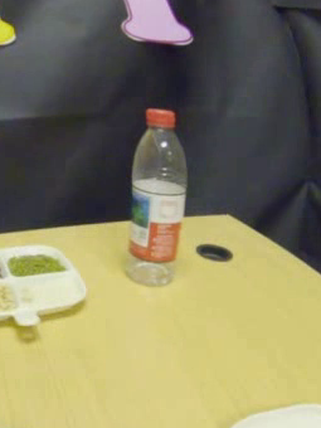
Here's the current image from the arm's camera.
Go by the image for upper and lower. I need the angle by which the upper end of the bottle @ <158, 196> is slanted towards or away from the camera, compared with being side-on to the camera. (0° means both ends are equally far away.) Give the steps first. Ends: upper <159, 109>; lower <148, 284>
Axis, lower to upper (right, down, forward): [0.12, -0.98, -0.17]
Result: 8° towards
